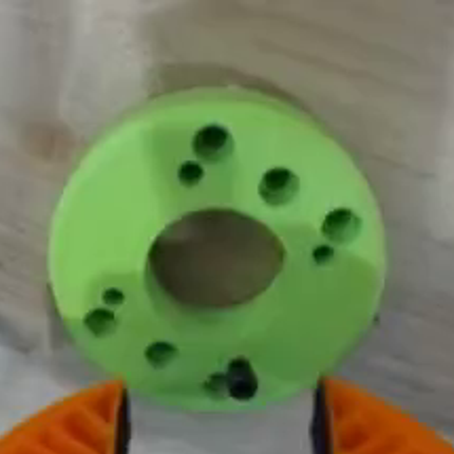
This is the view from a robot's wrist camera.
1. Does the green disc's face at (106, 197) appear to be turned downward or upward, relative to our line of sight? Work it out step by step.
Normal (right, down, forward): x=0.00, y=0.35, z=-0.94
Result: Down.
